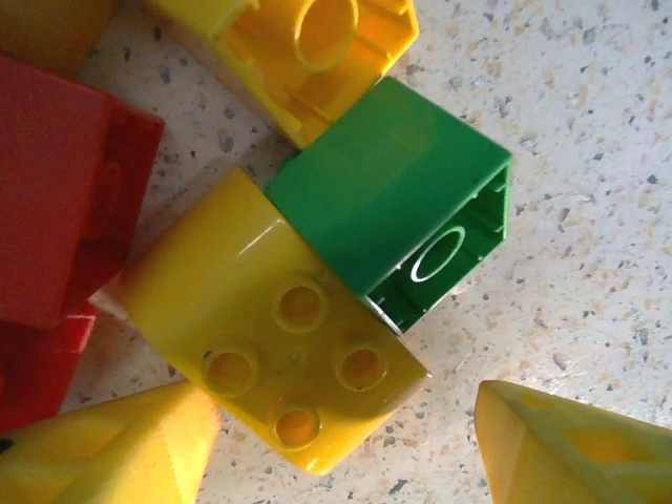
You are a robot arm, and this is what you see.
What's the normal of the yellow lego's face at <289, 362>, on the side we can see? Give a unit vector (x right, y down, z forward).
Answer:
x=0.17, y=0.19, z=-0.97
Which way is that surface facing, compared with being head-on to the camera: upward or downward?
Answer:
Down
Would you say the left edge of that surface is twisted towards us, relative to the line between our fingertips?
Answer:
Yes
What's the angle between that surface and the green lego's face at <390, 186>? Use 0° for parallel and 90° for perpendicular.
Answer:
41°
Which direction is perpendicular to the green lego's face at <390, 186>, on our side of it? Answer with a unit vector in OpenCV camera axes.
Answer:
x=-0.26, y=-0.35, z=-0.90
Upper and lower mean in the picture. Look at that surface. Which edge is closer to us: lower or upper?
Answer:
Lower
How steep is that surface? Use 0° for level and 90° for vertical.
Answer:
42°
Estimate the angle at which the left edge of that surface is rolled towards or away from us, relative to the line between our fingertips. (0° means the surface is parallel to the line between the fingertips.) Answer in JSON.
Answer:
{"direction": "away", "degrees": 14}
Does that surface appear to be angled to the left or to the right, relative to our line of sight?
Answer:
Left
